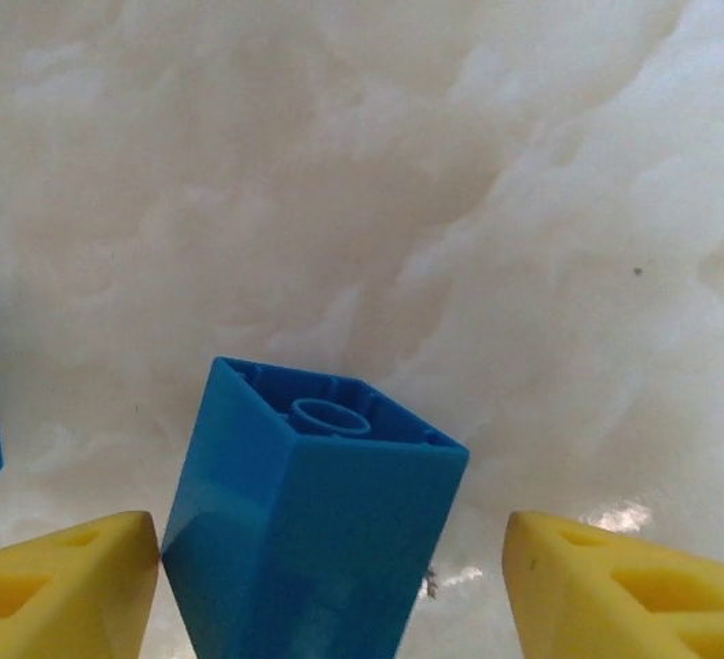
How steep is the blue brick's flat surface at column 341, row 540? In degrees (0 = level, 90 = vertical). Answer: 30 degrees
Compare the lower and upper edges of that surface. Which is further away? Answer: The lower edge
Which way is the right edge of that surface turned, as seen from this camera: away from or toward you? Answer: Away from me
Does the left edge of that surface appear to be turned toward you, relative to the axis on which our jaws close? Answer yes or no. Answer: Yes
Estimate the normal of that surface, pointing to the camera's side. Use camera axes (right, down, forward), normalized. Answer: (0.44, 0.19, -0.88)
